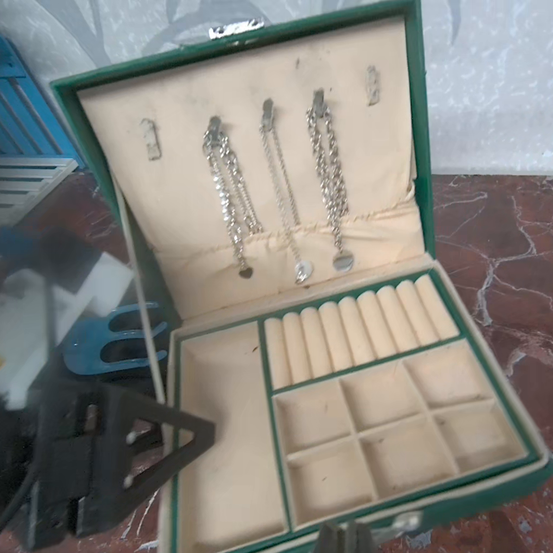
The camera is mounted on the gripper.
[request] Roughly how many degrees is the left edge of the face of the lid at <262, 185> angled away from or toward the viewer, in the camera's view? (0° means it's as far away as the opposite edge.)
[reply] away by 2 deg
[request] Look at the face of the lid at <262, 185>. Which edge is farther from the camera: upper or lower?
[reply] lower
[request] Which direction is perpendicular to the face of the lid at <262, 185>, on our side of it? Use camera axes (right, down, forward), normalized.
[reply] [0.00, 0.42, -0.91]
